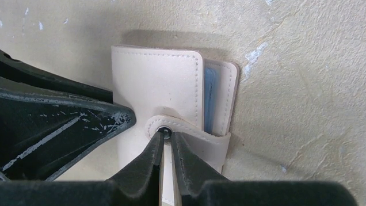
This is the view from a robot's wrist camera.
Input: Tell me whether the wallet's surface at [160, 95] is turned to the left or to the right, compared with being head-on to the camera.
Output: to the left
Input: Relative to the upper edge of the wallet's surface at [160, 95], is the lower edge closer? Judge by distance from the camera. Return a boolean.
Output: false
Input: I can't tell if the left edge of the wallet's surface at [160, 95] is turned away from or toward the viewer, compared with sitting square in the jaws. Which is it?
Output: away from the viewer
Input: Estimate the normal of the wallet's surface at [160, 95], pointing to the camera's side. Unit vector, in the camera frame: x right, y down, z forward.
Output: x=-0.46, y=0.31, z=-0.83
